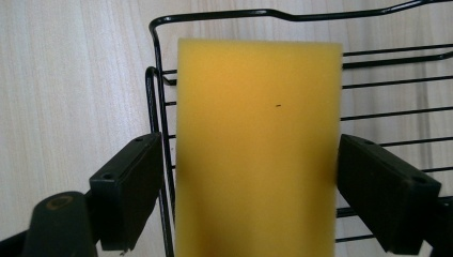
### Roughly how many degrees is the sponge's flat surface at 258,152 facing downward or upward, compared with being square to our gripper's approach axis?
16° upward.

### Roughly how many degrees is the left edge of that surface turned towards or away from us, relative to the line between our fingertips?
2° towards us.

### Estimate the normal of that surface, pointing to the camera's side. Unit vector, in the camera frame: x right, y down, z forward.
(0.04, 0.04, -1.00)

